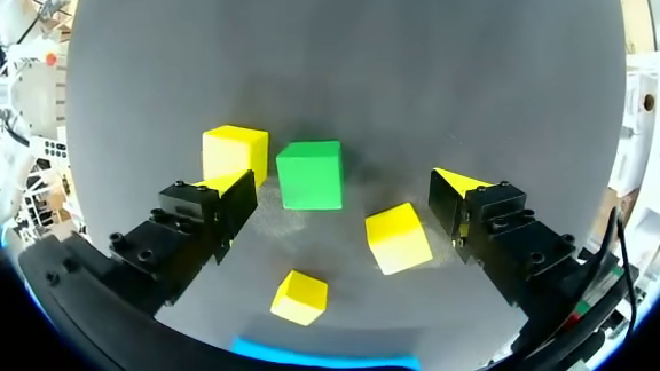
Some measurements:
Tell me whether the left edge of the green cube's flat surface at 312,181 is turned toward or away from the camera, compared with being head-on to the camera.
Away.
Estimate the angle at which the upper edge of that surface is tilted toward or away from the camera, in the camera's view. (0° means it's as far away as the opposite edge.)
Toward by 25 degrees.
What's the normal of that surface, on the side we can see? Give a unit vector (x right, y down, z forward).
[-0.13, 0.44, -0.89]
